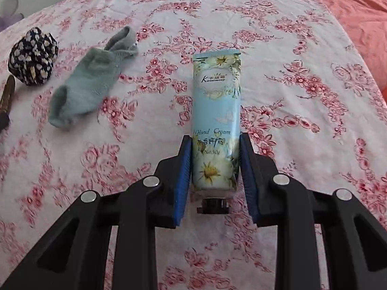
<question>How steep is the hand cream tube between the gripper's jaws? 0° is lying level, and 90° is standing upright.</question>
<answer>12 deg</answer>
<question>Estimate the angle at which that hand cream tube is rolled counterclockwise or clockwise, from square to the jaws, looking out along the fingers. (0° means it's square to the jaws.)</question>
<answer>0 deg</answer>
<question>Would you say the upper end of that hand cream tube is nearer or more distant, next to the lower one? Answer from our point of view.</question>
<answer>more distant</answer>
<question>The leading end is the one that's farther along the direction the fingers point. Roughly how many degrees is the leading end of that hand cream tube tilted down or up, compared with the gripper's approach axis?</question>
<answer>49 deg up</answer>
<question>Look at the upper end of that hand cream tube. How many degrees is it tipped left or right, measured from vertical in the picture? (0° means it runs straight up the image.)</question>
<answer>0 deg</answer>
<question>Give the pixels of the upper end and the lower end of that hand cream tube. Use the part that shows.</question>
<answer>column 216, row 49 and column 216, row 197</answer>
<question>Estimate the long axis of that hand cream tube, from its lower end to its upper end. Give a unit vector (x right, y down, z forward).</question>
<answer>(0.03, -0.98, 0.20)</answer>
